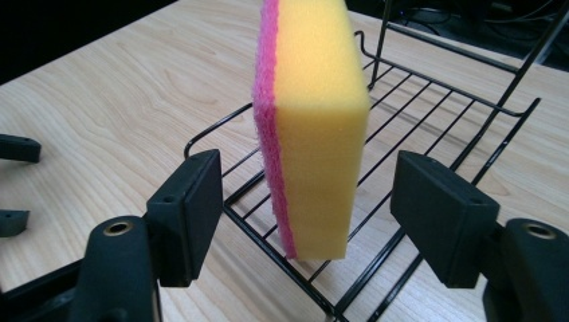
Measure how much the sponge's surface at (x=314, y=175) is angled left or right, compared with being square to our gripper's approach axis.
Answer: 4 deg left
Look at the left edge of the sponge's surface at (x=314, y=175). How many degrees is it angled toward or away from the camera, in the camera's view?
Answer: 0 deg
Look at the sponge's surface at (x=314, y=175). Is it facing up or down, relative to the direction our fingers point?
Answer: down
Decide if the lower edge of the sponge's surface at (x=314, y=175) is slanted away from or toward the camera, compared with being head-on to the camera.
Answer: away from the camera
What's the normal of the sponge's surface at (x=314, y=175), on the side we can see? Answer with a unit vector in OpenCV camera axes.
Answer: [-0.06, 0.79, -0.61]
